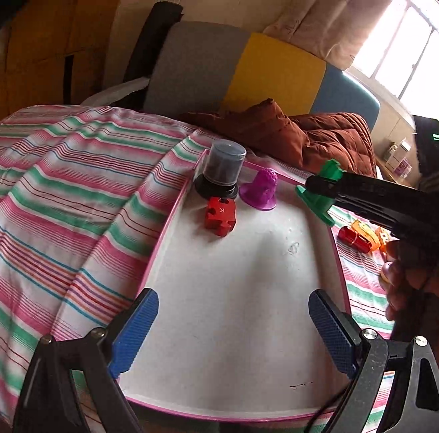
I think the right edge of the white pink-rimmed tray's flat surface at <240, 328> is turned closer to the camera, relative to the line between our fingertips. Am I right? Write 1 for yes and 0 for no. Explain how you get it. Normal (right, down, forward): x=0.26, y=-0.68, z=-0.69
Line between the fingertips: x=1.00, y=0.00, z=-0.05
Result: 0
